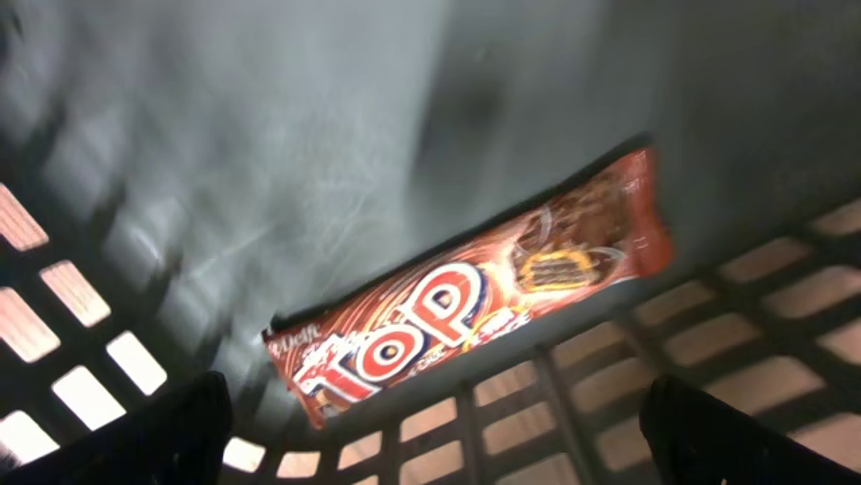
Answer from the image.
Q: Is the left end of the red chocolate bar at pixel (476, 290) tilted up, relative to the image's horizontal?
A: Nope
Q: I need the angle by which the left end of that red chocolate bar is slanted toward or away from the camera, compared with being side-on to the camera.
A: 5° away
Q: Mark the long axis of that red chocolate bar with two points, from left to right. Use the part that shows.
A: (283, 384) and (676, 192)
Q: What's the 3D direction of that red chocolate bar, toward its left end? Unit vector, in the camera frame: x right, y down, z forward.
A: (-0.88, 0.45, 0.12)
